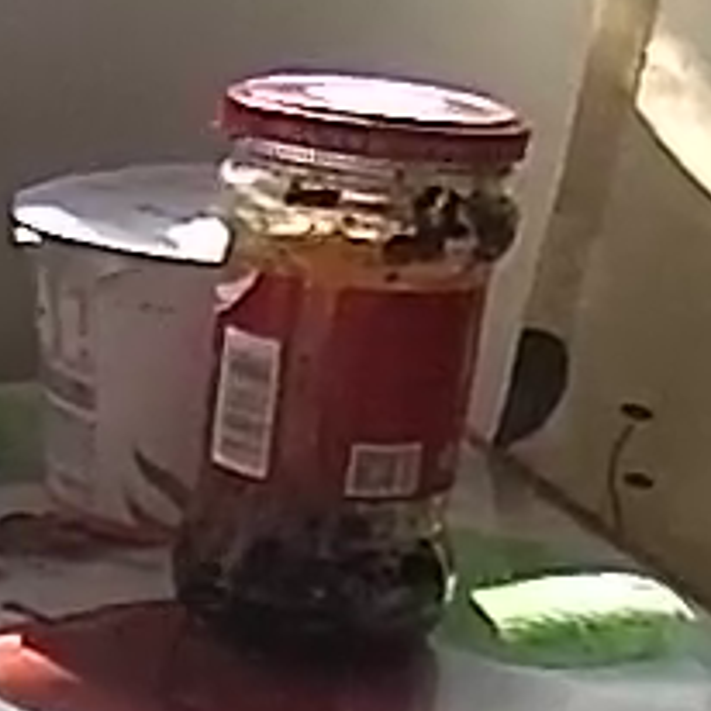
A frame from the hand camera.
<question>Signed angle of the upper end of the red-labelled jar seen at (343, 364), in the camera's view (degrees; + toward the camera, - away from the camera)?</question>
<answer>15</answer>
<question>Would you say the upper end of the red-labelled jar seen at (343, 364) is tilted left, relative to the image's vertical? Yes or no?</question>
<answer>No.</answer>
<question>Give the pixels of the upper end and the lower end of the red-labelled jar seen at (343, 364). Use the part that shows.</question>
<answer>(392, 78) and (297, 655)</answer>
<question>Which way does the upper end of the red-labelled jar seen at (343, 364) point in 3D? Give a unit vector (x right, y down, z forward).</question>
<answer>[0.14, -0.96, -0.25]</answer>
